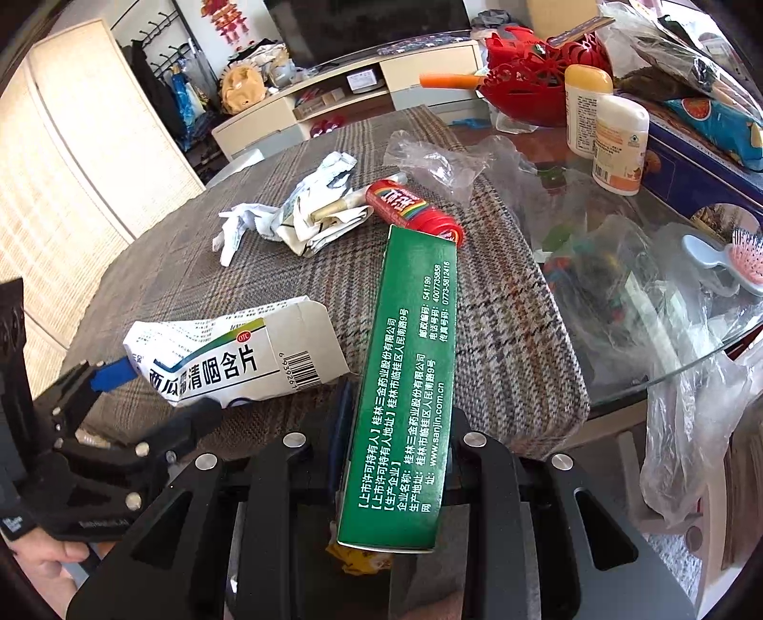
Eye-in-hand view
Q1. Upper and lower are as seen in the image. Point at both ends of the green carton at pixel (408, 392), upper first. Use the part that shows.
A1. (424, 228) and (384, 551)

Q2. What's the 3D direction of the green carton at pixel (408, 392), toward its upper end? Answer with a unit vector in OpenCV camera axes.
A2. [0.15, -0.83, 0.53]

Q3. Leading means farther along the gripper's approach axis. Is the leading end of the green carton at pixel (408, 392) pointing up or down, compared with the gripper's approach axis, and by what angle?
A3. 43° up

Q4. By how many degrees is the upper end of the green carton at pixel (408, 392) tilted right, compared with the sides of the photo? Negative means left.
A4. 7

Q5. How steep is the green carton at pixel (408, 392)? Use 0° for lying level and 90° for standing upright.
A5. 2°

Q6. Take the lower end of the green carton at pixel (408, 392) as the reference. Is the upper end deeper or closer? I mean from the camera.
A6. Deeper

